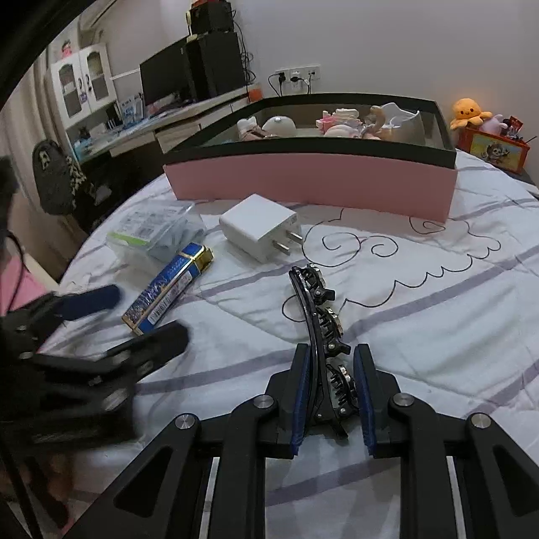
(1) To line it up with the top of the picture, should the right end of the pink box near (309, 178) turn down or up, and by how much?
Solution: turn it 3 degrees up
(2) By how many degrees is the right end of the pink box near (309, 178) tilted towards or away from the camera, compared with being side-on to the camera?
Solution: 29 degrees towards
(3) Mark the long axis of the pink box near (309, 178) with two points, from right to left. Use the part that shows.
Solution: (454, 198) and (163, 182)
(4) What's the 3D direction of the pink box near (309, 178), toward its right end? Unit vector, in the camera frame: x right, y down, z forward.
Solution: [0.88, 0.16, -0.45]
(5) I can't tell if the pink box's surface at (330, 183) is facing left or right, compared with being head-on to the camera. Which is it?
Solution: left
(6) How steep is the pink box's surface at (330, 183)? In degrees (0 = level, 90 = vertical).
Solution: 88 degrees
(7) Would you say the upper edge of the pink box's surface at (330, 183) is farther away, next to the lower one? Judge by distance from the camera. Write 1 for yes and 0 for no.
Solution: 0
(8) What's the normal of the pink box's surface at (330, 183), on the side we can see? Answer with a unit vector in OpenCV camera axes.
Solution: [-0.43, 0.69, -0.58]
